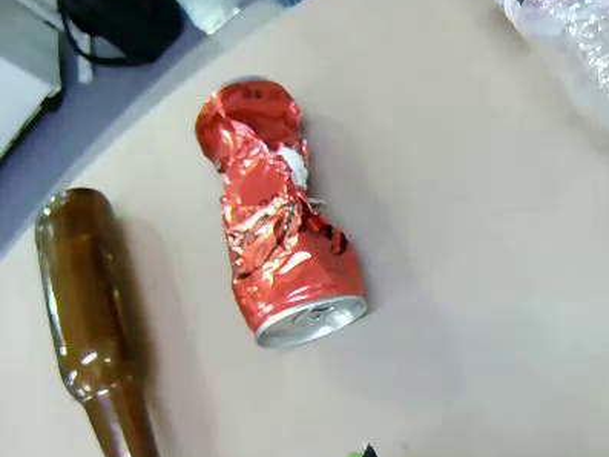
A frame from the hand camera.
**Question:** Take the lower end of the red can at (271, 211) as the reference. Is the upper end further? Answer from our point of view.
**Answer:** yes

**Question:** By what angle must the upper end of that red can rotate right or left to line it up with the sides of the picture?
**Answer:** turn it 16 deg right

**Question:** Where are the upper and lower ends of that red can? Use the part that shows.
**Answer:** (236, 81) and (312, 340)

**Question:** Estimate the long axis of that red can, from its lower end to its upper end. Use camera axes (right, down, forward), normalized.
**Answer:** [-0.29, -0.85, 0.44]

